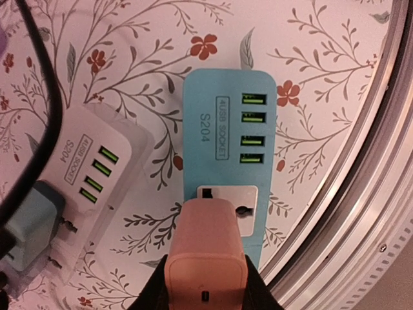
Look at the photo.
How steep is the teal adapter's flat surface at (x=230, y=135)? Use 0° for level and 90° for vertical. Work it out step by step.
Normal (right, down, forward): (0.00, 0.25, -0.97)
Up: (0.01, 0.24, -0.97)
Result: 1°.
